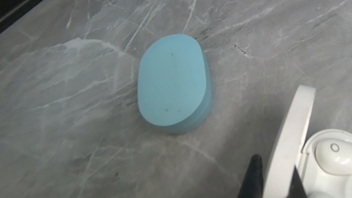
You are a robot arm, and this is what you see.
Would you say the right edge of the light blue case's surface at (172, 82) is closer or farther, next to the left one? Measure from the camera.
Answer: closer
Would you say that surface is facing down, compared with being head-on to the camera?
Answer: no
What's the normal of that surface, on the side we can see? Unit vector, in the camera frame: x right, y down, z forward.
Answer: (-0.35, -0.37, -0.86)
